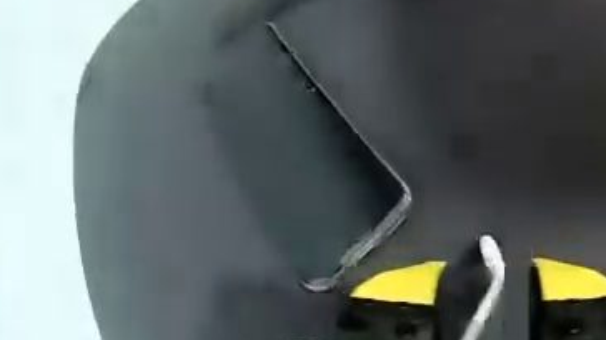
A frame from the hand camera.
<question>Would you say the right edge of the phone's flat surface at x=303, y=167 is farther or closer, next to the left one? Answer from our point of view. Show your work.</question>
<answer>Normal (right, down, forward): [-0.46, -0.25, -0.85]
Result: Closer.</answer>
